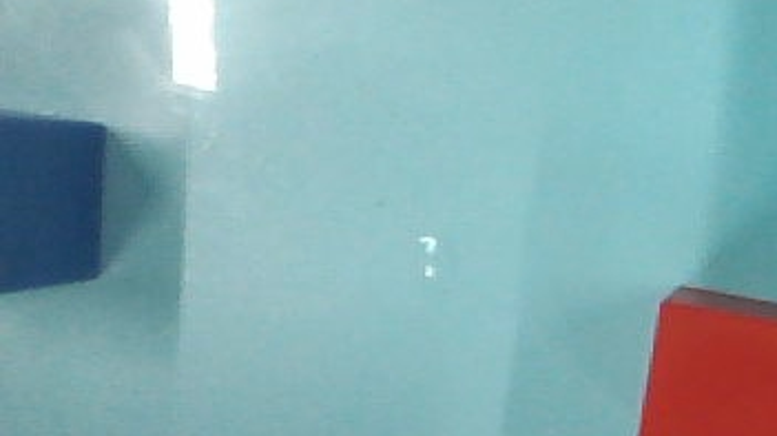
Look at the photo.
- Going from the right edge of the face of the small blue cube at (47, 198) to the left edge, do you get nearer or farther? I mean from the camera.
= nearer
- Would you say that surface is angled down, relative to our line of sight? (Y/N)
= Y
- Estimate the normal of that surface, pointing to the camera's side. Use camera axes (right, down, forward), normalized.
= (0.95, 0.12, -0.30)
